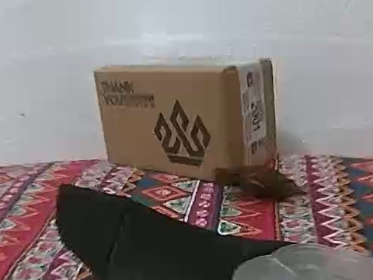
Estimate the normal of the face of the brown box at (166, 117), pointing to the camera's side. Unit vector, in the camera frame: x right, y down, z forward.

x=-0.59, y=0.23, z=-0.77

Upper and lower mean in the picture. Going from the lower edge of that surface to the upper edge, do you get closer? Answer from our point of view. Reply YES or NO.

YES

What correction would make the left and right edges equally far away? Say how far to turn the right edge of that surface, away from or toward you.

turn it 39 degrees away from me

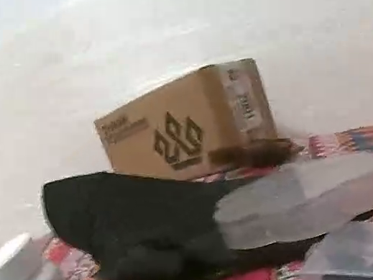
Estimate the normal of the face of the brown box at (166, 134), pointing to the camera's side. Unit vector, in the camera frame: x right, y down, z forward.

x=-0.62, y=0.22, z=-0.76

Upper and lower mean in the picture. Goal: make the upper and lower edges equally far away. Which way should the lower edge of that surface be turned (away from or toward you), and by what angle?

turn it 16 degrees toward me

